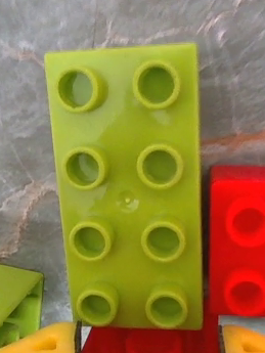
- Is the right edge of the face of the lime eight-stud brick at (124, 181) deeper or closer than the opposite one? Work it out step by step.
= Normal (right, down, forward): (-0.16, 0.18, -0.97)
Result: closer
